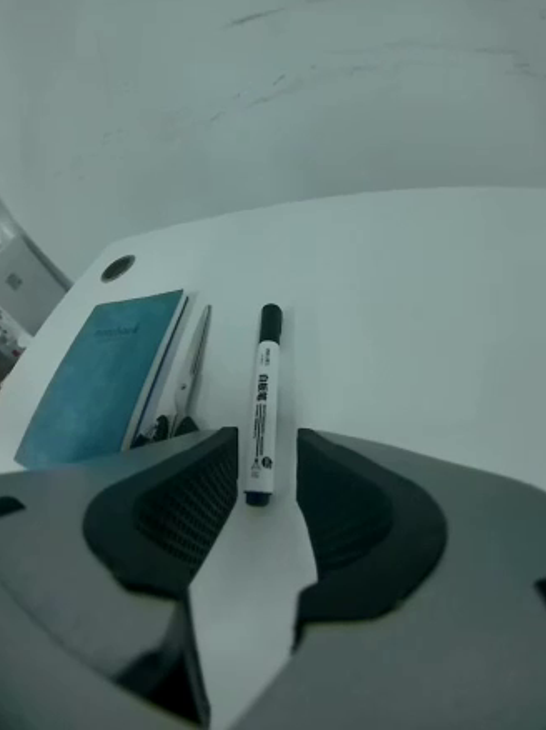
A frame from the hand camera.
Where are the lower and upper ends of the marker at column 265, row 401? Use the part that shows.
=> column 259, row 506 and column 270, row 304
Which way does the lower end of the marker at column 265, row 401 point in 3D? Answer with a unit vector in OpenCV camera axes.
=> x=-0.03, y=0.88, z=-0.47
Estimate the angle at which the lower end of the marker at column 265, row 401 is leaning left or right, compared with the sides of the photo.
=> 3 deg left
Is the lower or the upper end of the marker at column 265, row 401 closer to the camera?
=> lower
